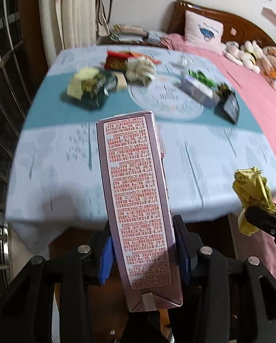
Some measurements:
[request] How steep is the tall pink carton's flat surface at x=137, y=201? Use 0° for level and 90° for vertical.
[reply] 21 degrees.
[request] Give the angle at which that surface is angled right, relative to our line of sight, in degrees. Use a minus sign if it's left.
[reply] -2
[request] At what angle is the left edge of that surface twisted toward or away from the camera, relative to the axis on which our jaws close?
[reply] Away from the camera by 1 degree.
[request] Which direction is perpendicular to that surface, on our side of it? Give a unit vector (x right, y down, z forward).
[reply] (-0.03, -0.12, -0.99)
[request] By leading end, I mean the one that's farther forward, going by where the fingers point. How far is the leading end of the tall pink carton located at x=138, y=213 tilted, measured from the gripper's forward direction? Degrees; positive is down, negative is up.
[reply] -70
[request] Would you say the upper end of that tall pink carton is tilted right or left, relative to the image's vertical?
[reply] Left.
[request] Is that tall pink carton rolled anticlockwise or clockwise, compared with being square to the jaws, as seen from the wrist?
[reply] Anticlockwise.
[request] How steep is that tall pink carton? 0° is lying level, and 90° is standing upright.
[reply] 17 degrees.
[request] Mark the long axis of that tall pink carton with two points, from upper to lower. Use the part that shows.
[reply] x=124, y=113 and x=155, y=310
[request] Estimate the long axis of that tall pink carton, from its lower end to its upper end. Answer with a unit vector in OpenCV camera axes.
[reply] (-0.15, -0.98, 0.13)
